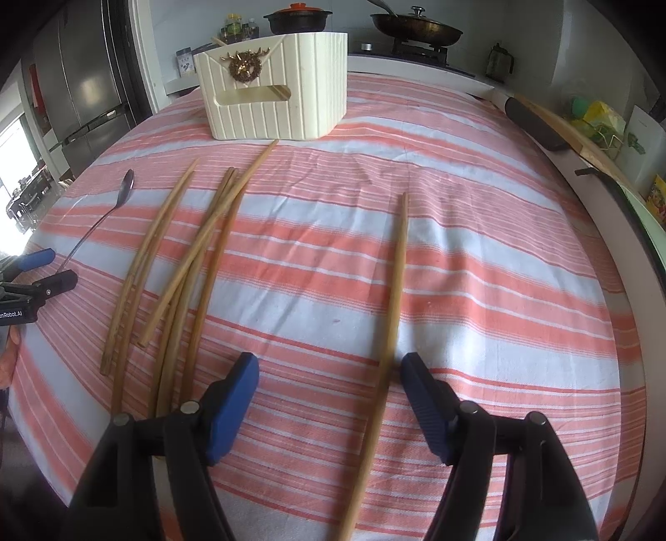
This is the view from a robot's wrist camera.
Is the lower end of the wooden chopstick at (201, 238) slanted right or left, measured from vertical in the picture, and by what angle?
33° left

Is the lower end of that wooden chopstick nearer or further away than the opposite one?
nearer

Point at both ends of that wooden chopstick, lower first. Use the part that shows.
(142, 347) and (278, 139)

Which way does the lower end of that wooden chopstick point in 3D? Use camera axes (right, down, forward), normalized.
[-0.22, 0.79, -0.58]

